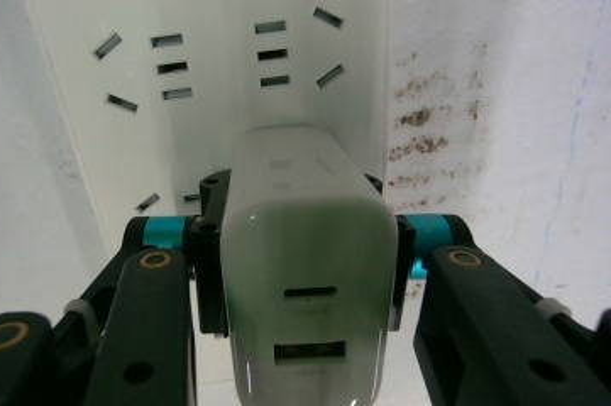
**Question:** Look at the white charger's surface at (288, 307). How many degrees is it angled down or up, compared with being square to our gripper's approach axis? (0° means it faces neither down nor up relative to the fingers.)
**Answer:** 2° down

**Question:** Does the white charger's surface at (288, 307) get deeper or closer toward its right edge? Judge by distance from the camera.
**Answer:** deeper

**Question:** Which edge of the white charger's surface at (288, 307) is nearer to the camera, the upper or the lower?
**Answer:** upper

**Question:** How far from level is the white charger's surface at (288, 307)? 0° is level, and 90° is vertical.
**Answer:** 5°

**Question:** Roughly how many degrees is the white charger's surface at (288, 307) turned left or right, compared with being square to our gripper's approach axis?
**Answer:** 2° right

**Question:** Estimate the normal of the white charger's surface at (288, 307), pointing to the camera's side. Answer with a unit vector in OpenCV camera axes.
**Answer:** (0.17, 0.34, -0.92)

